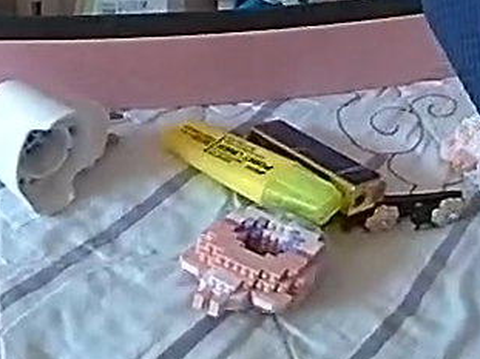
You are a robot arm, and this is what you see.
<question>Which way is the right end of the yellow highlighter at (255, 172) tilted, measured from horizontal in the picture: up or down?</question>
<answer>Down.</answer>
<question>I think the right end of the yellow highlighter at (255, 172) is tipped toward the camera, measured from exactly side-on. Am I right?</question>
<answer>Yep.</answer>
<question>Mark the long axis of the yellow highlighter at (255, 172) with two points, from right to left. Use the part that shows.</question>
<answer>(344, 214) and (166, 128)</answer>
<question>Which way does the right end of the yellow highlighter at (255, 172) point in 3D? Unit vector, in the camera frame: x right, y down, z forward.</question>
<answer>x=0.69, y=0.38, z=-0.61</answer>
